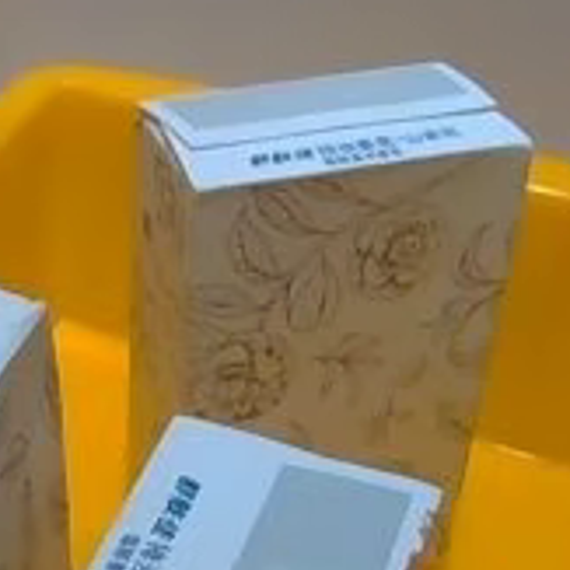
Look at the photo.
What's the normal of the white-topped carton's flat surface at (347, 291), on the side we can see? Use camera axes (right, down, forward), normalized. x=0.38, y=0.52, z=-0.77
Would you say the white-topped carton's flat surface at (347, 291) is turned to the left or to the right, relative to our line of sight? right
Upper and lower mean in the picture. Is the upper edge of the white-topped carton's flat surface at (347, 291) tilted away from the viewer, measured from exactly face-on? no
